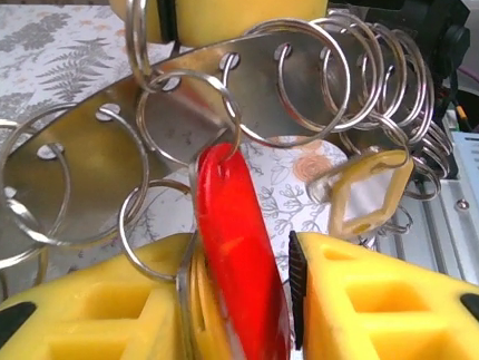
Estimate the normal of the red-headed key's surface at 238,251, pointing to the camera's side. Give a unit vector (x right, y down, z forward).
x=0.80, y=-0.15, z=-0.59
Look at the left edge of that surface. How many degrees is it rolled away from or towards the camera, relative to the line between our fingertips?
54° towards the camera
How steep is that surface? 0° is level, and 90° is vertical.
61°
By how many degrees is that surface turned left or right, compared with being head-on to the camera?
53° right
